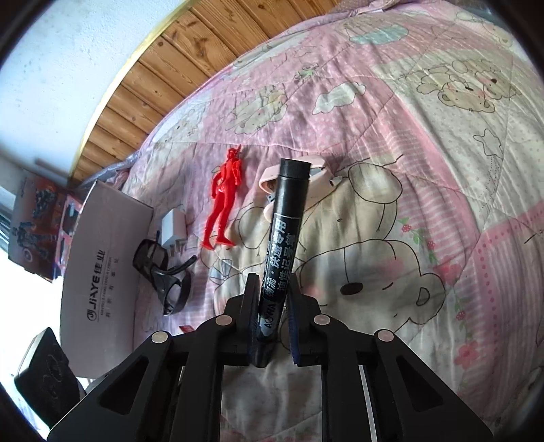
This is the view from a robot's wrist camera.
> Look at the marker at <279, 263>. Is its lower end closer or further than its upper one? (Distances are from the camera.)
further
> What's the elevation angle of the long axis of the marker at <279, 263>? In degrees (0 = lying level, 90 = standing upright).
32°
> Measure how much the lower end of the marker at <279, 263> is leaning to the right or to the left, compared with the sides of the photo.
9° left
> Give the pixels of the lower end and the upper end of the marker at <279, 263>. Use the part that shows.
<260, 367> and <295, 158>
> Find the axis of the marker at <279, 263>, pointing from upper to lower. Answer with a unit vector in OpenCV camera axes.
(-0.12, 0.94, 0.33)
